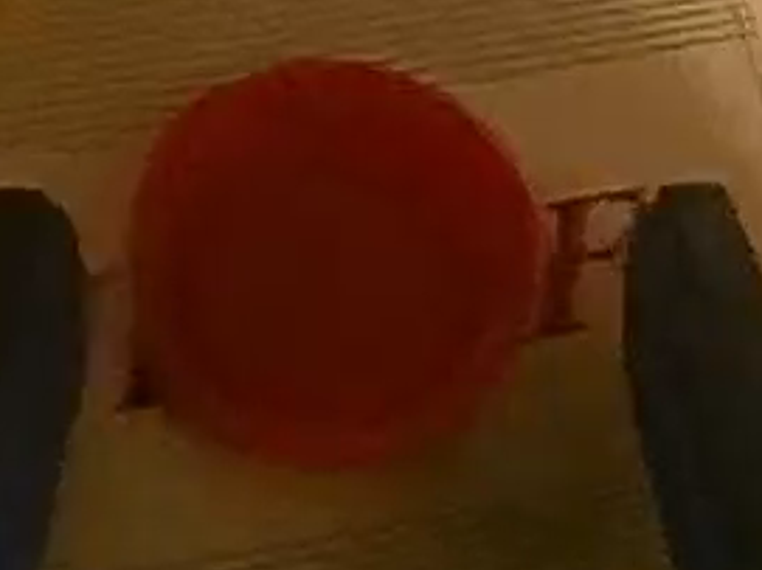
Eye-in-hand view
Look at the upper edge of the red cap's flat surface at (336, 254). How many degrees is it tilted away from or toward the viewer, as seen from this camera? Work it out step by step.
Normal (right, down, forward): x=0.09, y=-0.06, z=-0.99
Result: 4° away from the viewer
